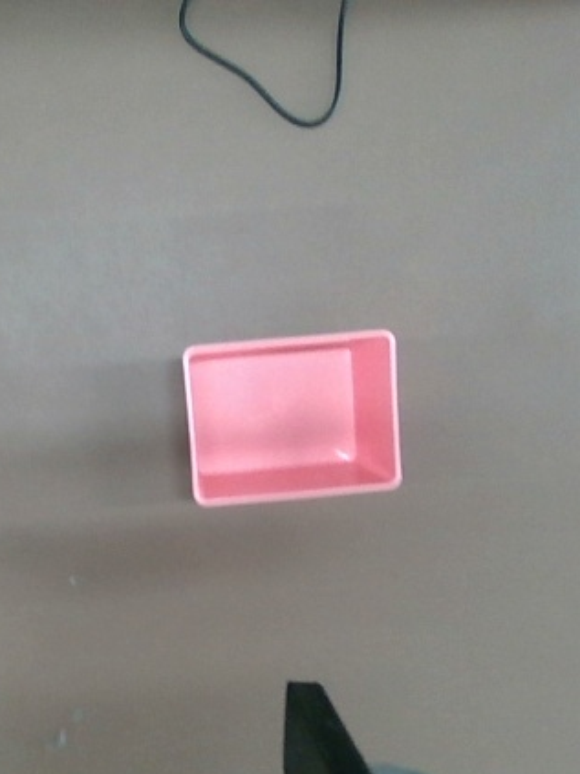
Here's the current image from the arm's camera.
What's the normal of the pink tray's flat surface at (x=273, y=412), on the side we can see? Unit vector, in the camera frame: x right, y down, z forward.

x=0.22, y=0.07, z=-0.97

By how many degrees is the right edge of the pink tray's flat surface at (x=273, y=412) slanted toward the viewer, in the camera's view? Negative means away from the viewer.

-11

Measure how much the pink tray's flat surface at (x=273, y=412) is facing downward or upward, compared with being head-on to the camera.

6 deg down.

